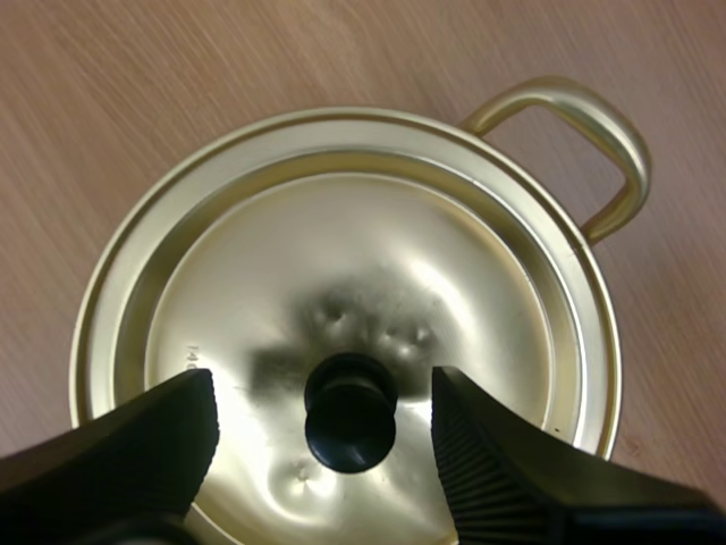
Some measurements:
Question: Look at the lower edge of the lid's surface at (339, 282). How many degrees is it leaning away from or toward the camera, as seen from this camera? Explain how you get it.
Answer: Normal (right, down, forward): [0.02, 0.00, -1.00]
Result: 1 degree away

